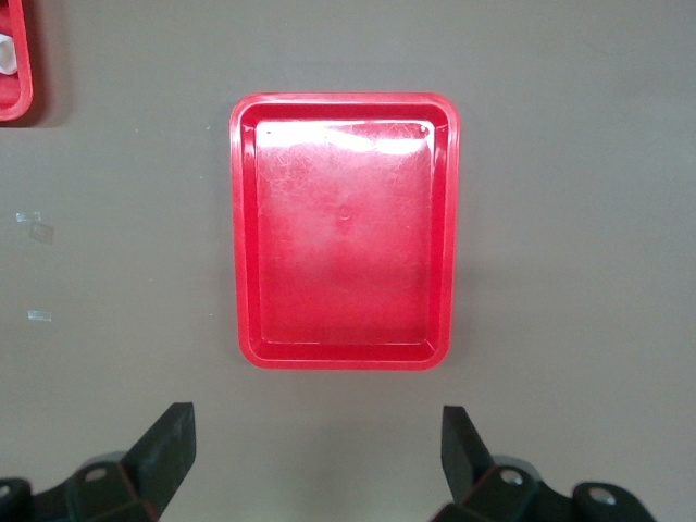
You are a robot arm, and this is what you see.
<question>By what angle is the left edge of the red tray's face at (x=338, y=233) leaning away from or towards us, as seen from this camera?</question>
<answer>Away by 3 degrees</answer>
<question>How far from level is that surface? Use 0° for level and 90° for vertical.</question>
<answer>0 degrees</answer>
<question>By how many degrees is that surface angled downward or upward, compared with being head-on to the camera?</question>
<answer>Down by 6 degrees</answer>
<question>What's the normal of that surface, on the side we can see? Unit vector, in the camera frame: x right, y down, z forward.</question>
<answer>x=-0.03, y=0.17, z=-0.98</answer>
